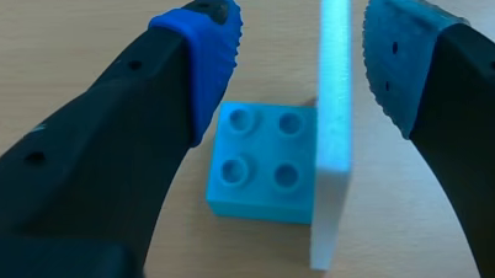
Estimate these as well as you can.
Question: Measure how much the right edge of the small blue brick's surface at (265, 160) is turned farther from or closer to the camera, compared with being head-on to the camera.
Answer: closer by 5°

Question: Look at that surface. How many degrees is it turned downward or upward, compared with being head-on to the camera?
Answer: up by 14°

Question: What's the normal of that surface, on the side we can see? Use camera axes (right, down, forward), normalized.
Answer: x=-0.12, y=-0.28, z=-0.95

